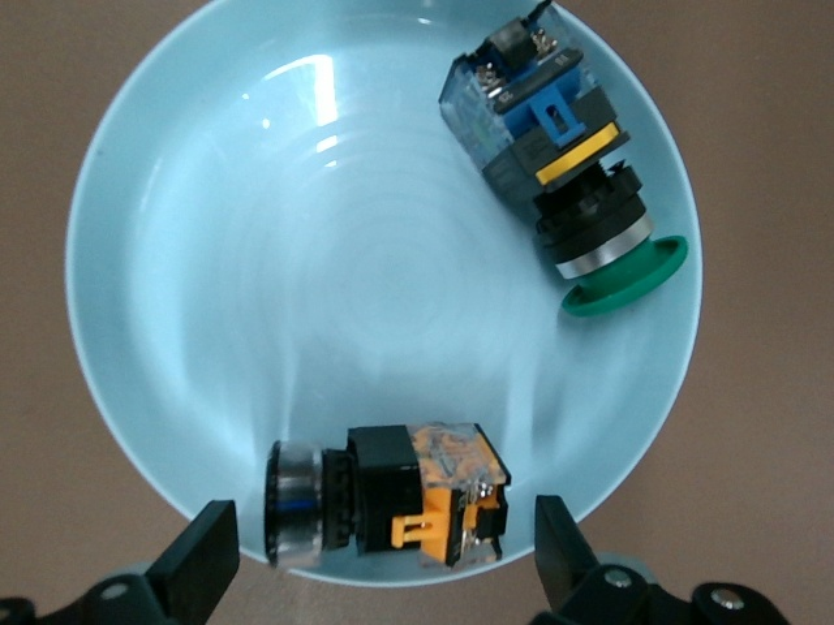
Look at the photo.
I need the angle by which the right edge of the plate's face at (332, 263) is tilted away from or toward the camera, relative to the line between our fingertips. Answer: 4 deg away
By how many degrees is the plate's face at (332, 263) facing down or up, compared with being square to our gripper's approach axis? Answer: 2 deg down
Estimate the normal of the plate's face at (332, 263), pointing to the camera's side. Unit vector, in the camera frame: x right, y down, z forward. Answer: (0.05, 0.12, -0.99)
